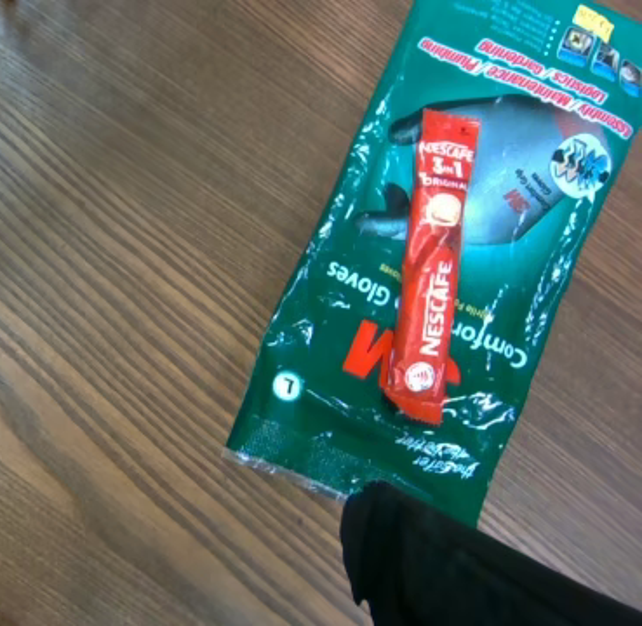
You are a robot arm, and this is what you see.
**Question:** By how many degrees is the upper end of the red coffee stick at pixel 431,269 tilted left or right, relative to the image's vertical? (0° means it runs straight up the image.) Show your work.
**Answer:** Ends: upper 449,108; lower 413,421
Result: right by 7°

